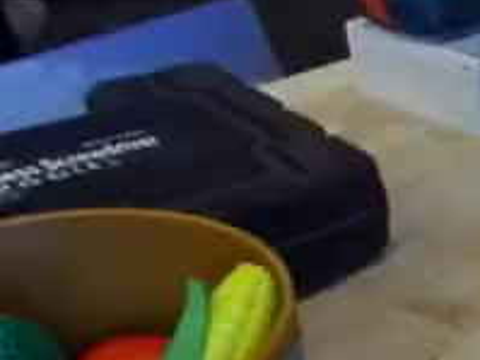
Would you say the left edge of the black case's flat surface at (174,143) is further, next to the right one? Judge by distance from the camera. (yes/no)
yes
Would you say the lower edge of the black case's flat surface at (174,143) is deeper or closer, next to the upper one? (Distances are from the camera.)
closer
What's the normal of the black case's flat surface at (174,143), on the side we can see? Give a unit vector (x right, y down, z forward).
(-0.19, -0.87, -0.46)
